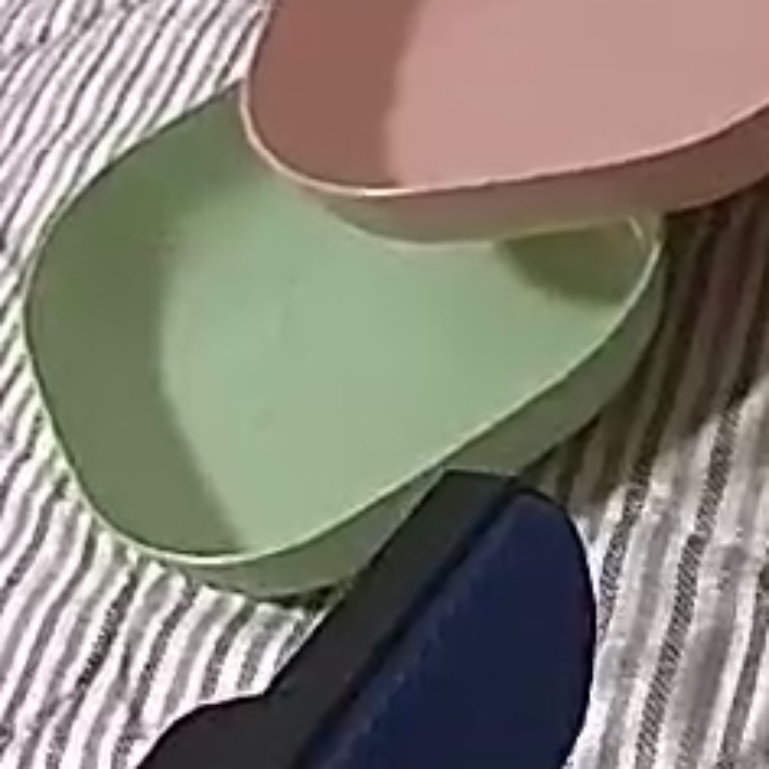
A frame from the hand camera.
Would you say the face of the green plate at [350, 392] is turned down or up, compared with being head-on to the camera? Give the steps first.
Normal (right, down, forward): x=-0.41, y=-0.61, z=-0.68
Result: Up
